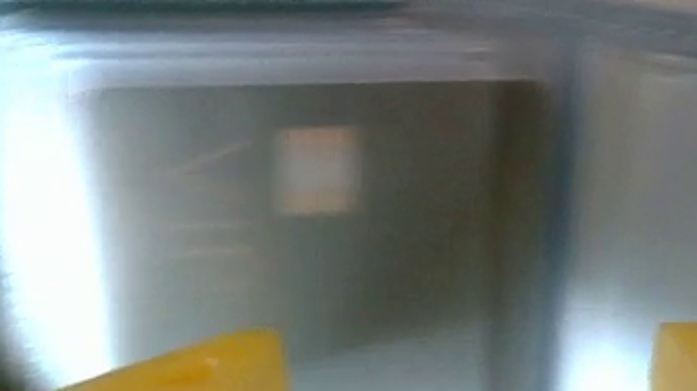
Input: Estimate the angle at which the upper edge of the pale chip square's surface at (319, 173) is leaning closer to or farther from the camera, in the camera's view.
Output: closer by 22°
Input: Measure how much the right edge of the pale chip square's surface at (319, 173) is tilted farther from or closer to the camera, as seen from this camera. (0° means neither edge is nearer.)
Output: farther by 4°
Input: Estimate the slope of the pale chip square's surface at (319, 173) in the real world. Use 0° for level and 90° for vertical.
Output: 51°
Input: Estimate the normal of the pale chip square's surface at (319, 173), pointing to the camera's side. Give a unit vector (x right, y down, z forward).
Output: [0.09, 0.40, -0.91]
